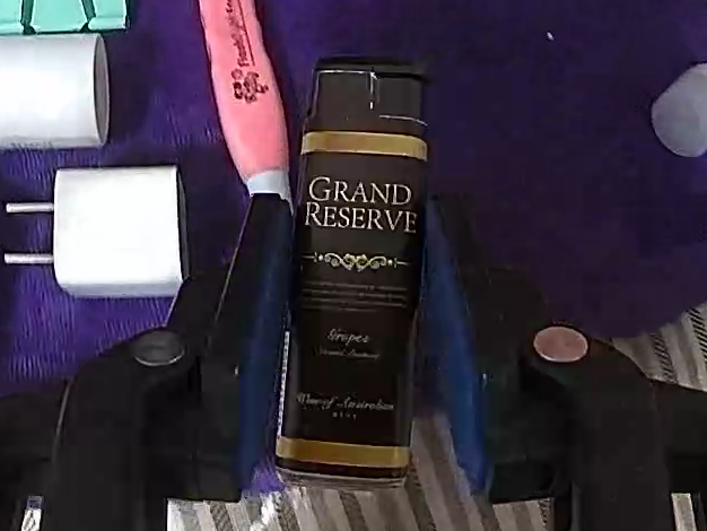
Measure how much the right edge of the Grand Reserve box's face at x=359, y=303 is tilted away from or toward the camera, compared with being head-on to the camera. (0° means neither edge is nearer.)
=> 0 degrees
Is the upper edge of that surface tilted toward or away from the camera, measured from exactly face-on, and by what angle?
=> 1 degree away
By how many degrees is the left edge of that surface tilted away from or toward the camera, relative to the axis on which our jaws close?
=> 1 degree away
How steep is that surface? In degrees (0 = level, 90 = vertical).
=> 11 degrees
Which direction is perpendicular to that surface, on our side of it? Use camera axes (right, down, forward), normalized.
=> x=-0.01, y=-0.08, z=-1.00
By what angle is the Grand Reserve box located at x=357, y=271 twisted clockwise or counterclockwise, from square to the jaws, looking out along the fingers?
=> 7 degrees clockwise
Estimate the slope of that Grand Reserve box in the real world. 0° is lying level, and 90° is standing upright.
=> 7 degrees
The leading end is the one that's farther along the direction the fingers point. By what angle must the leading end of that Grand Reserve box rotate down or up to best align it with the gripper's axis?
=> turn it 51 degrees down
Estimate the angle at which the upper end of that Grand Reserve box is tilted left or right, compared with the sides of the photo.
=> 6 degrees right
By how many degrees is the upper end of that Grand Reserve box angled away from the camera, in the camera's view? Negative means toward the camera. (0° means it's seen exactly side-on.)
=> 5
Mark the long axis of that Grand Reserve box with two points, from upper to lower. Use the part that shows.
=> x=377, y=60 and x=336, y=480
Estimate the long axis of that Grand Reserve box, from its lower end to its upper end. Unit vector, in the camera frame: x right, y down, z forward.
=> x=0.10, y=-0.99, z=0.08
